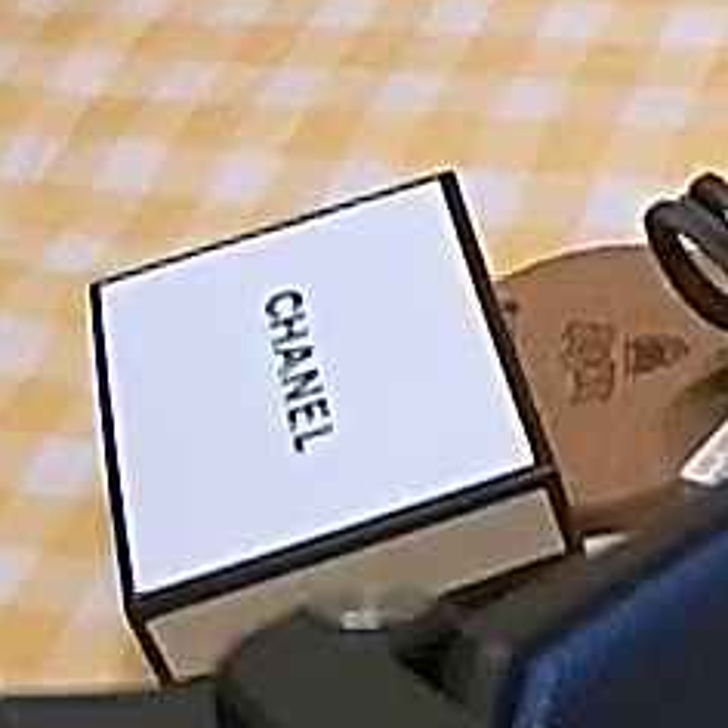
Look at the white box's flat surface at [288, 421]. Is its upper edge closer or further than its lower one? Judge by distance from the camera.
further
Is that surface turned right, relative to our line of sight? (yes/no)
no
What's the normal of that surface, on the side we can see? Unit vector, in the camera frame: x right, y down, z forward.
[-0.28, -0.76, -0.59]
